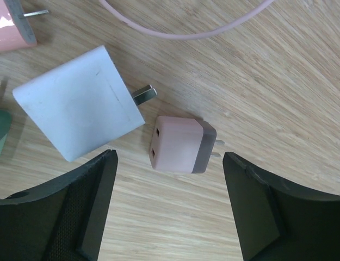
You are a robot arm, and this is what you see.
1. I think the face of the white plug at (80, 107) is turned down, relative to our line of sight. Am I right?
Yep
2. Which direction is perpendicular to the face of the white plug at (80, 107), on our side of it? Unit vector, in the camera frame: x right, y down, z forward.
x=0.30, y=0.39, z=-0.87
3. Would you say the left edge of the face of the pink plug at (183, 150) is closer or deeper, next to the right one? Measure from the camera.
Closer
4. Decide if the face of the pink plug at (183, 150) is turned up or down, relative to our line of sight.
Down
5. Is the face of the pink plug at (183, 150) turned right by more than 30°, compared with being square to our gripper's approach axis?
Nope
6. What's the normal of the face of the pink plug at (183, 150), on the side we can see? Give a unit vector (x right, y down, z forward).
x=0.21, y=0.38, z=-0.90
